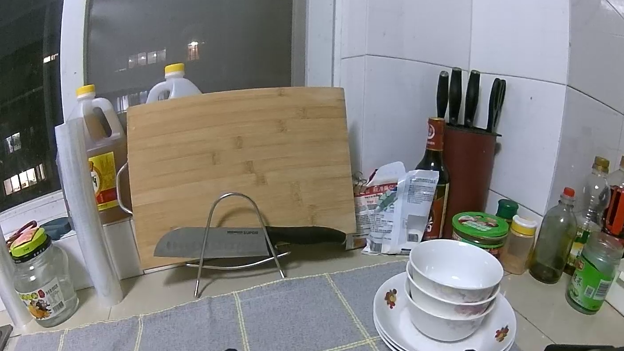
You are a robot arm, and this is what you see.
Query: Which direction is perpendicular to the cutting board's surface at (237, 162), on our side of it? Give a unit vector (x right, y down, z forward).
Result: [0.28, -0.08, -0.96]
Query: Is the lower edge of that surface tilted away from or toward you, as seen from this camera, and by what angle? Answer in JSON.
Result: {"direction": "toward", "degrees": 8}
